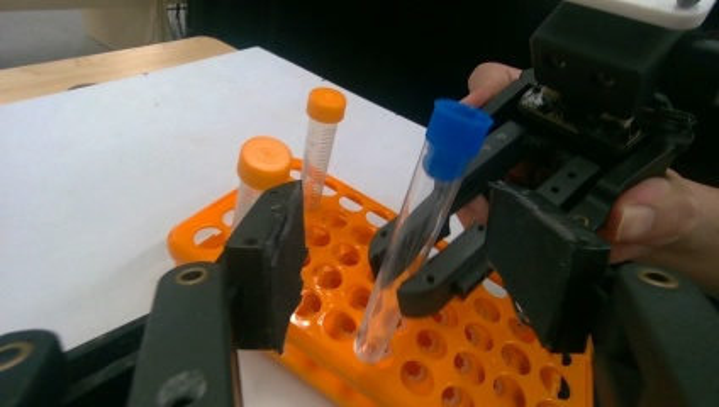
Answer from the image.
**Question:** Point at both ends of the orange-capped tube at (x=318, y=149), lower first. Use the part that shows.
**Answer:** (x=308, y=209) and (x=328, y=87)

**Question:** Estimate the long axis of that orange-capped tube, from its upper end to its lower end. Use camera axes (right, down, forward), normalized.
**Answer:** (-0.21, 0.70, 0.68)

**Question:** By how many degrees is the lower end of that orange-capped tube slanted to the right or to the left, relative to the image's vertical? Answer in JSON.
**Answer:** {"direction": "left", "degrees": 9}

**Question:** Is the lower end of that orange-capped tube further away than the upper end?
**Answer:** Yes.

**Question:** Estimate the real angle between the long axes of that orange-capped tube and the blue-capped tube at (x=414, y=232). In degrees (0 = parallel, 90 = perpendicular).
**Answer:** 9 degrees.

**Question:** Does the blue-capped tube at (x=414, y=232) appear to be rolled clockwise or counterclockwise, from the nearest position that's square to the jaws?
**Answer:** CW.

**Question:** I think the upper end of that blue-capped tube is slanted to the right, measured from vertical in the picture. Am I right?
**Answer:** Yes.

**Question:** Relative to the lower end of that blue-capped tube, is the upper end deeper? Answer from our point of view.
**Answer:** No.

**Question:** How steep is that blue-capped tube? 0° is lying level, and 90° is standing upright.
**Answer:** 85 degrees.

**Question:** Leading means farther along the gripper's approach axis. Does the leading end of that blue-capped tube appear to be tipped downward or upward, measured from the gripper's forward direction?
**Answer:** Down.

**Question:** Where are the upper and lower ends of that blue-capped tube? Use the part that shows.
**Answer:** (x=466, y=105) and (x=361, y=360)

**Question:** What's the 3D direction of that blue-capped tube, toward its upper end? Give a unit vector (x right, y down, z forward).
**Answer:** (0.22, -0.80, -0.56)

